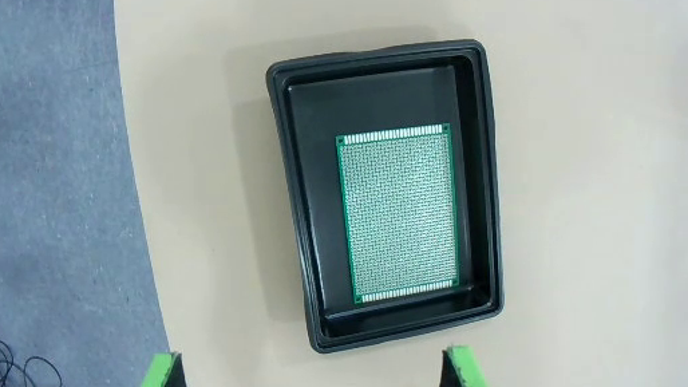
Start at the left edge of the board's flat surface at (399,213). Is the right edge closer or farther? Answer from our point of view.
farther
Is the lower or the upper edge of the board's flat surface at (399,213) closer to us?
upper
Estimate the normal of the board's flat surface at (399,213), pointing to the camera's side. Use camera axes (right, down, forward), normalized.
[0.16, 0.19, -0.97]
